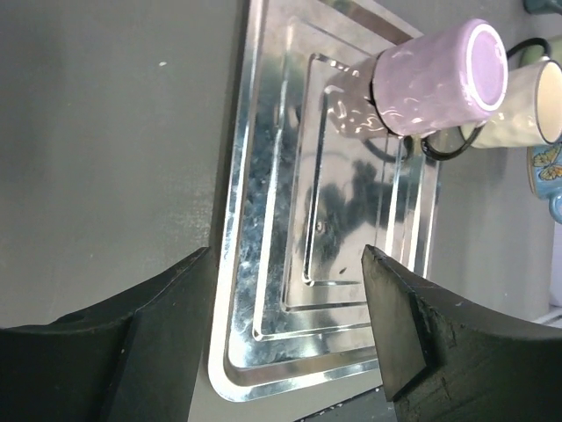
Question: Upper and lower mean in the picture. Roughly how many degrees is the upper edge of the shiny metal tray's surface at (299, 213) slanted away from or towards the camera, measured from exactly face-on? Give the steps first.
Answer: Normal (right, down, forward): x=0.56, y=0.06, z=-0.83
Result: 5 deg towards the camera

